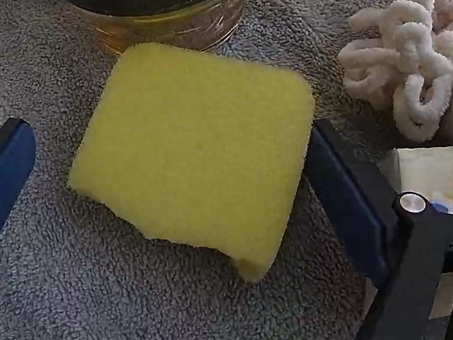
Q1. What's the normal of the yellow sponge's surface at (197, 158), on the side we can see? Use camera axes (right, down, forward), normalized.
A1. (-0.01, -0.24, -0.97)

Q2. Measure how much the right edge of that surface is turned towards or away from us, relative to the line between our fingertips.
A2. towards by 10 degrees

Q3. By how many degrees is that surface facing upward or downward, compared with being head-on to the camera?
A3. up by 16 degrees

